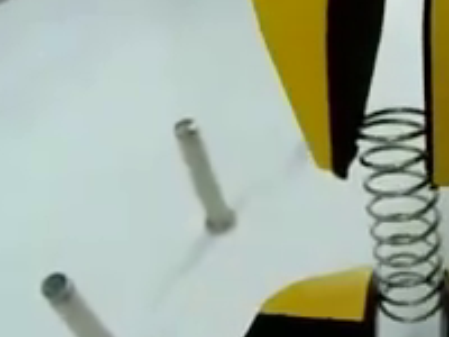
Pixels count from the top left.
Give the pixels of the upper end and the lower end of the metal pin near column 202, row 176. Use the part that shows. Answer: column 181, row 120 and column 226, row 230
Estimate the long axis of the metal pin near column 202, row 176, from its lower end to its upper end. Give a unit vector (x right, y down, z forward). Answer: x=-0.28, y=-0.78, z=-0.56
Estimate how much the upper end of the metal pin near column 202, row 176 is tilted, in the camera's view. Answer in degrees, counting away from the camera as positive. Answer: -35
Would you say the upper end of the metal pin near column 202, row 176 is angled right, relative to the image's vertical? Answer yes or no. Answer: no
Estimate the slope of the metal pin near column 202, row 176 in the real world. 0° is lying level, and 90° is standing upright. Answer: 88°
